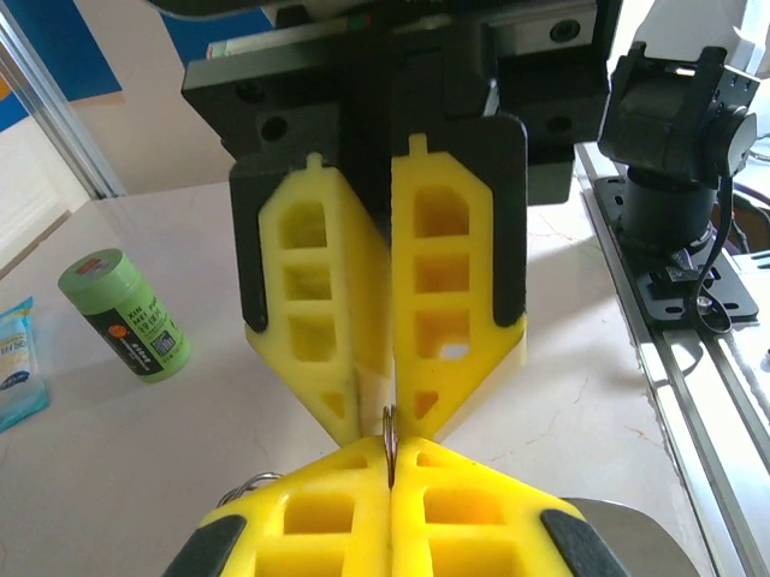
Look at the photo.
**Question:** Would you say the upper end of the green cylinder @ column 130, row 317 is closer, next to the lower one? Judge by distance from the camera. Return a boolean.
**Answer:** True

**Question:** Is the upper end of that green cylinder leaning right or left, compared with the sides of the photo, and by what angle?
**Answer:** 38° left.

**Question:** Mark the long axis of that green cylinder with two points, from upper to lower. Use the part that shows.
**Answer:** column 83, row 257 and column 174, row 373

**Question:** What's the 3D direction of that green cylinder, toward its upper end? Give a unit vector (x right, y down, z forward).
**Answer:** x=-0.23, y=-0.75, z=-0.62

